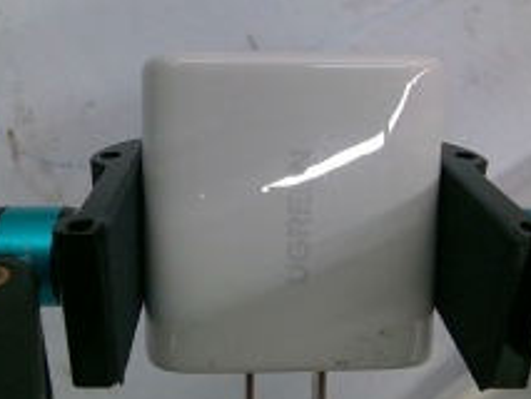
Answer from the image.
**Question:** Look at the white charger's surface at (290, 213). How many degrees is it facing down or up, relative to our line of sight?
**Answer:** Down by 8°

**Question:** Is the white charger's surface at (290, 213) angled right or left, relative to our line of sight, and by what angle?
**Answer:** Right by 8°

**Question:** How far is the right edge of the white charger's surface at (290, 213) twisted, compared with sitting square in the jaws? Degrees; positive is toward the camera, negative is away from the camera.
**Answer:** -2

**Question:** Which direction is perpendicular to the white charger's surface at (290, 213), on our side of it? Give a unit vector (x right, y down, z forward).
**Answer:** x=0.09, y=0.12, z=-0.99

